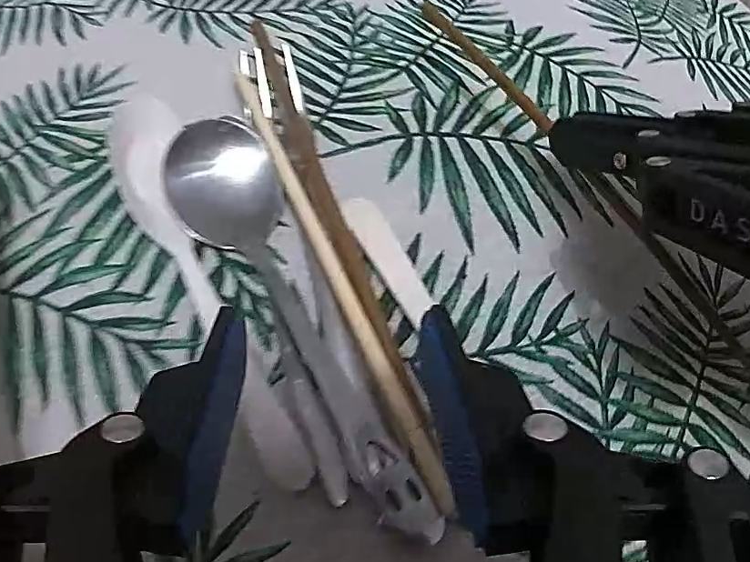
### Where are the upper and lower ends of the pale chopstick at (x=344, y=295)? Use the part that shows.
(x=239, y=72) and (x=453, y=514)

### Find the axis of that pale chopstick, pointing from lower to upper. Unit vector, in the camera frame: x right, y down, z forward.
[-0.43, -0.84, 0.31]

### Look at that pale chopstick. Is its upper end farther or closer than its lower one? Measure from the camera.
farther

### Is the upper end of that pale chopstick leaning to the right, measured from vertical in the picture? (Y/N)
N

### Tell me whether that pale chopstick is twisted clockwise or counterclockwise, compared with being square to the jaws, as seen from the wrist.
CCW

